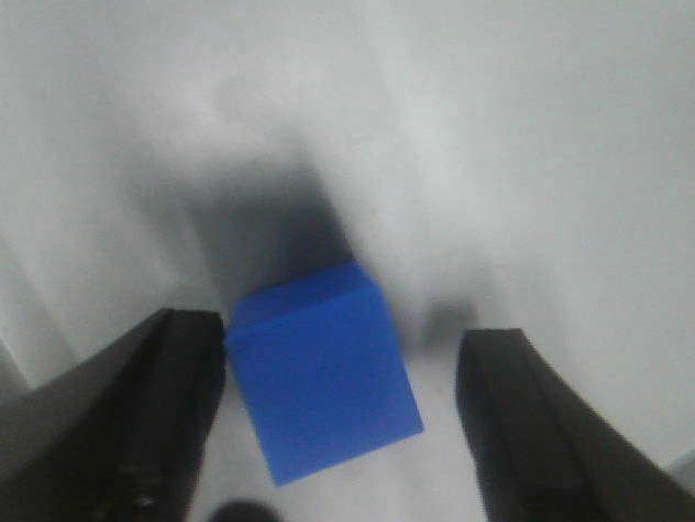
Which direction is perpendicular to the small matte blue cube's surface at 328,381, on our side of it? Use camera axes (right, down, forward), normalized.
(0.14, 0.11, -0.98)

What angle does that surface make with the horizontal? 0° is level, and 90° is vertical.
4 degrees

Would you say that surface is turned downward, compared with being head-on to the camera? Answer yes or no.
yes

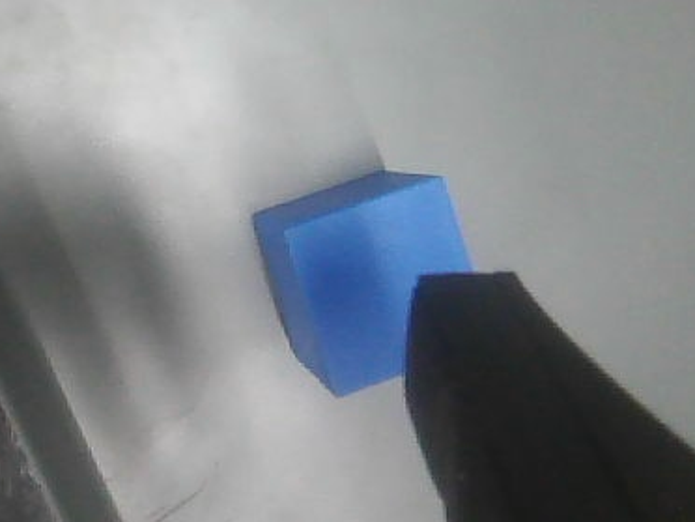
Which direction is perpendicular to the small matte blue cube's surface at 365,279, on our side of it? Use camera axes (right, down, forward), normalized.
(0.26, 0.06, -0.96)

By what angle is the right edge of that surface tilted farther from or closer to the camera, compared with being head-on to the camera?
farther by 16 degrees

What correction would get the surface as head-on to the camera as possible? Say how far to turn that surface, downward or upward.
turn it up by 5 degrees

